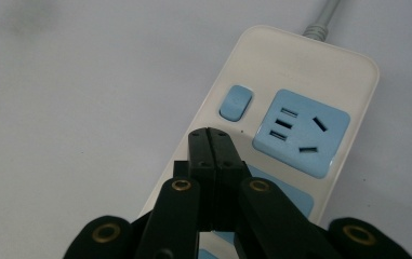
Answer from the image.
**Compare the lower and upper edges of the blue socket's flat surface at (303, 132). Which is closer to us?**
The lower edge

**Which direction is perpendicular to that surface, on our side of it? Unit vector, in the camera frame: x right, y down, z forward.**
[-0.09, -0.29, -0.95]

